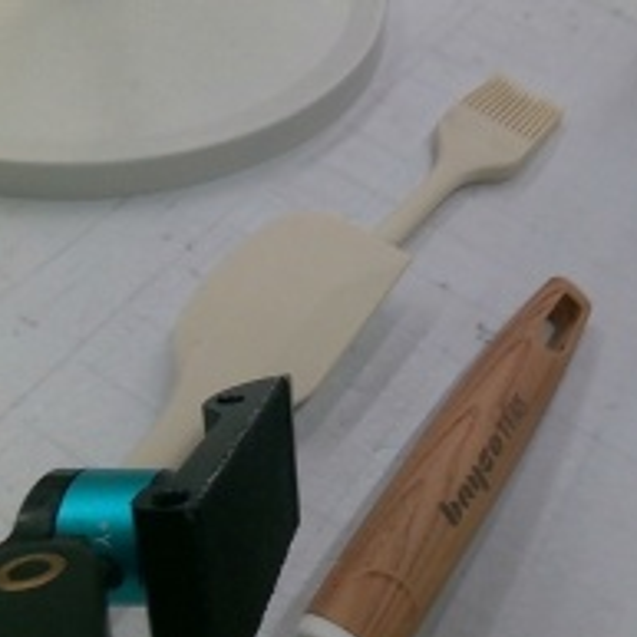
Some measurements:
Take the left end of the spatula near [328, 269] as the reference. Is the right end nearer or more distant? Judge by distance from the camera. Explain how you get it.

Ends: right [547, 93]; left [110, 447]
Axis, left to right (right, down, forward): x=0.64, y=-0.55, z=0.53
Result: more distant

